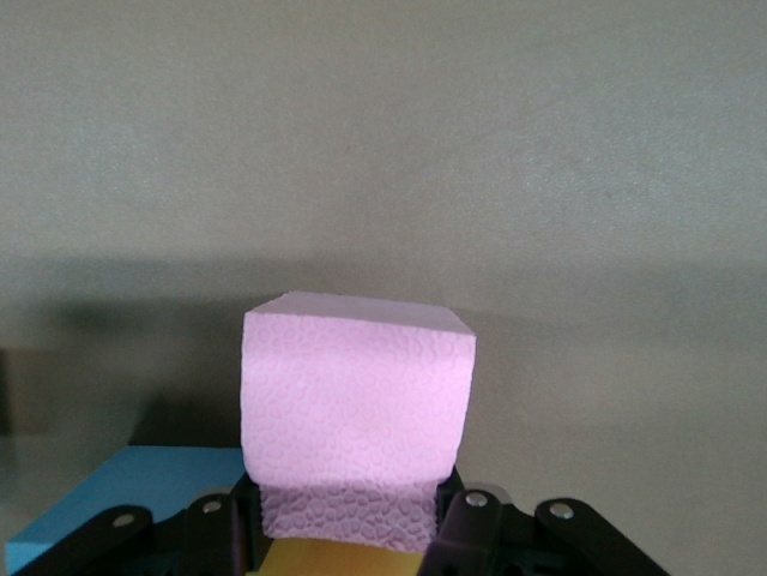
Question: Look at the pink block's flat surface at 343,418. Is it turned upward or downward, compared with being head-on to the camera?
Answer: down

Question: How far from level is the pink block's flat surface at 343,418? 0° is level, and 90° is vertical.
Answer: 2 degrees

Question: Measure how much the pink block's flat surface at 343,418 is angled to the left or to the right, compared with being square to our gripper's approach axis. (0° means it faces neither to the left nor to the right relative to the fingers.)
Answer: 2 degrees left

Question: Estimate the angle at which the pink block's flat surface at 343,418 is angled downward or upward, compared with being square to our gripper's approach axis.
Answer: 1 degree up

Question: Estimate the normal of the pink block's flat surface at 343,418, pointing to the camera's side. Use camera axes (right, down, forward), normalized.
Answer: [-0.03, 0.09, -1.00]

